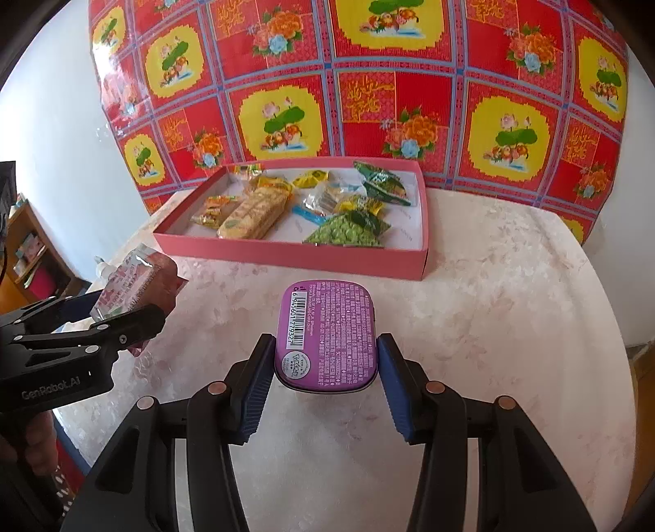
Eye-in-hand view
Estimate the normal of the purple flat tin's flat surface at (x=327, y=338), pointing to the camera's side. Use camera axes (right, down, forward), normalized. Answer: (0.04, -0.63, -0.78)
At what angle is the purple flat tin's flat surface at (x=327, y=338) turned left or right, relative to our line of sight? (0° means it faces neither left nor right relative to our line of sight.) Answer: Right by 2°
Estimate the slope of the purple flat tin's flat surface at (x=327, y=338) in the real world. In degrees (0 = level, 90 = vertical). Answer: 10°
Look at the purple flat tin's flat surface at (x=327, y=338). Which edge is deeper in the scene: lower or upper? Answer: Upper
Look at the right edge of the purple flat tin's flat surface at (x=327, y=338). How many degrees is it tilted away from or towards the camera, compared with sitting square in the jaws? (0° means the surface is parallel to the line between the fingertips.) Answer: Away by 2°
